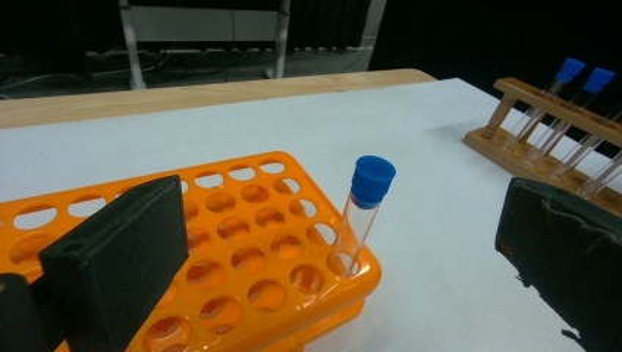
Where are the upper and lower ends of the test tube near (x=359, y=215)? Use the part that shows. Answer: (x=379, y=157) and (x=338, y=275)
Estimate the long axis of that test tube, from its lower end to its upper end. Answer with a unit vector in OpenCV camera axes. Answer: x=0.15, y=-0.76, z=-0.63
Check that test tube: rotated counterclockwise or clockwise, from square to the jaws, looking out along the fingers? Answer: CW
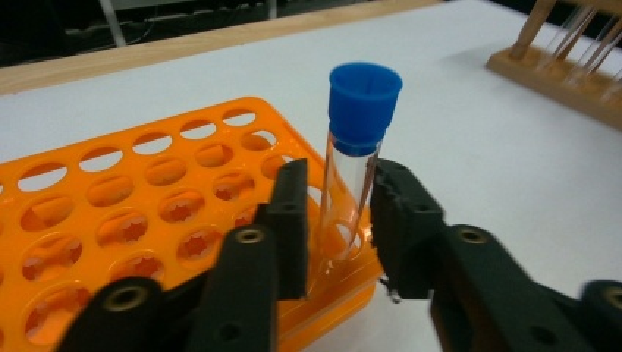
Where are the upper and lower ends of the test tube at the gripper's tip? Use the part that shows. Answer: (x=368, y=63) and (x=331, y=260)
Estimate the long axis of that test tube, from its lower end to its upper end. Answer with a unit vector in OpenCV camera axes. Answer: x=0.05, y=-0.72, z=-0.70
